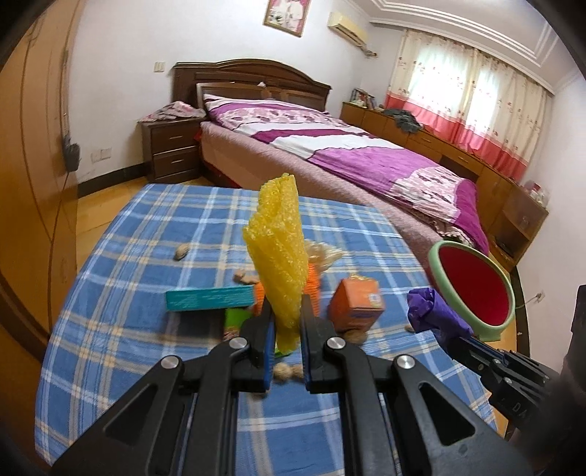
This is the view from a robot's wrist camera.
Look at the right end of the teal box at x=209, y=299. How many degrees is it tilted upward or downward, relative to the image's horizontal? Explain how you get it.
Ends: right x=254, y=295; left x=165, y=301
Result: Up by 4 degrees.
